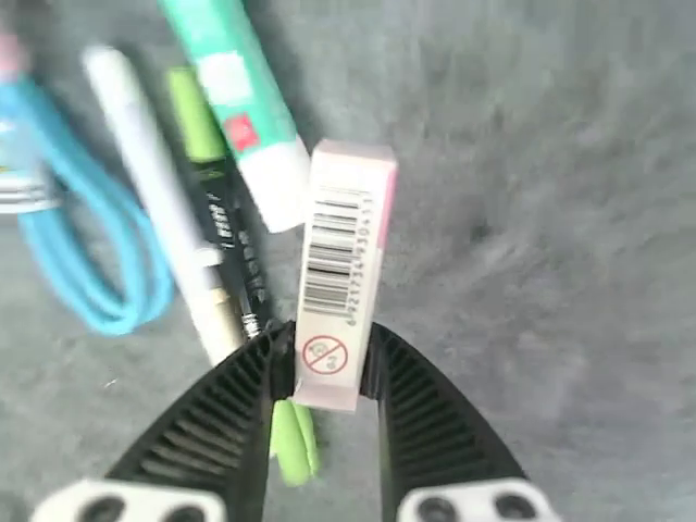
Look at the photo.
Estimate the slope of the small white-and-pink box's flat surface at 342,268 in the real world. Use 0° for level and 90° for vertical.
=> 10 degrees
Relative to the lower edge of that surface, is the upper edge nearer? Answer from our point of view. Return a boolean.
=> True
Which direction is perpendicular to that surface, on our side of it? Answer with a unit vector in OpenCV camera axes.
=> x=-0.08, y=0.51, z=-0.86
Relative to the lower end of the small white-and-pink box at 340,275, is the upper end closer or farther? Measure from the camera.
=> Closer
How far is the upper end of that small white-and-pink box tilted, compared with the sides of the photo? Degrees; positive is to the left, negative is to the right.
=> -7
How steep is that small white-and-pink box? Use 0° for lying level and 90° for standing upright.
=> 10 degrees
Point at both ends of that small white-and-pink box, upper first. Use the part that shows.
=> 356,143 and 323,409
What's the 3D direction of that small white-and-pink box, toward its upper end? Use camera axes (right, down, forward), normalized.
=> x=0.11, y=-0.85, z=-0.51
